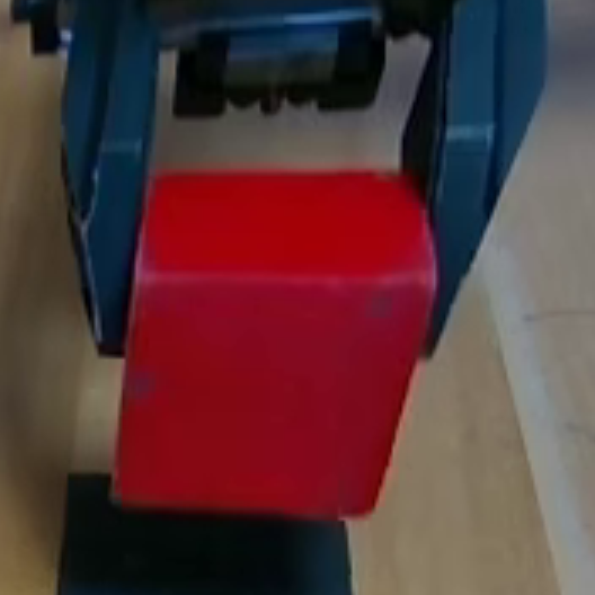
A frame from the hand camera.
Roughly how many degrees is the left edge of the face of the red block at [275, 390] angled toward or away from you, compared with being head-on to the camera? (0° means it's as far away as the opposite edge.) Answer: Toward by 2°.
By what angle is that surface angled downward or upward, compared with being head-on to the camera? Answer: Down by 25°.
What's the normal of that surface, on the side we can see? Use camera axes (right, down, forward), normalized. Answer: [0.05, 0.36, -0.93]
